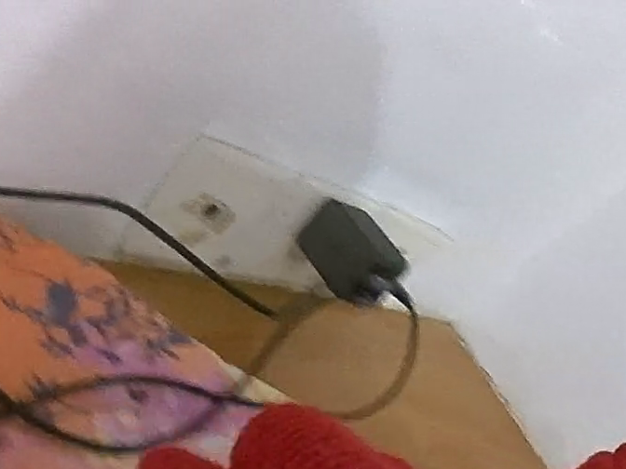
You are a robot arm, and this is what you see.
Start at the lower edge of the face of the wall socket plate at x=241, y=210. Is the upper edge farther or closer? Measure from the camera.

Closer.

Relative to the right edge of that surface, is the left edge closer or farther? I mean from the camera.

Closer.

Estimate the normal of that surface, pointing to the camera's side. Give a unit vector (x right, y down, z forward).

[0.48, 0.61, -0.64]

